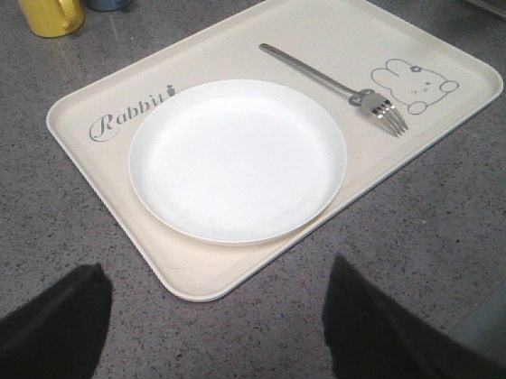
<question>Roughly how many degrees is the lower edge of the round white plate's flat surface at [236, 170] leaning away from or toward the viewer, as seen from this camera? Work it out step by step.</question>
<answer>Normal (right, down, forward): x=0.00, y=-0.60, z=-0.80
Result: 40 degrees toward</answer>
